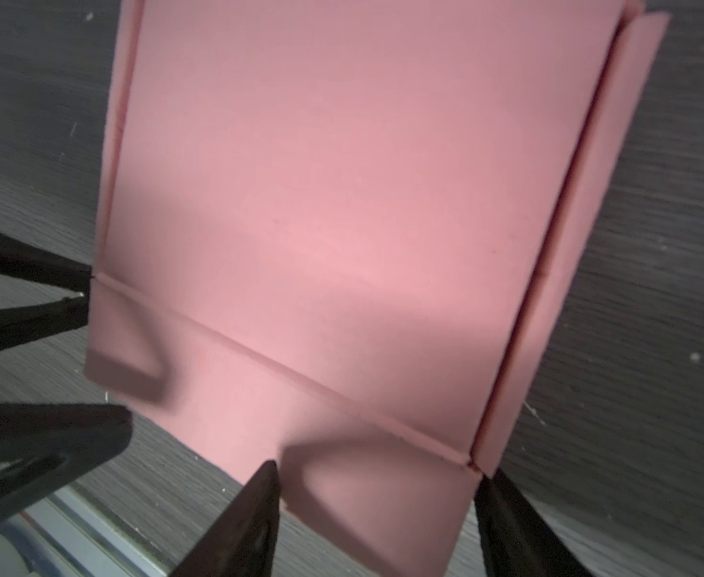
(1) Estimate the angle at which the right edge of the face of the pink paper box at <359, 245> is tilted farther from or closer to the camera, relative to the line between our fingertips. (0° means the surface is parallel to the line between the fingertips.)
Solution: 21° closer
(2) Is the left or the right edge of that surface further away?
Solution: left
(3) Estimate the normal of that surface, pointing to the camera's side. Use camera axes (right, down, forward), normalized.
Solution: x=-0.42, y=0.05, z=-0.90
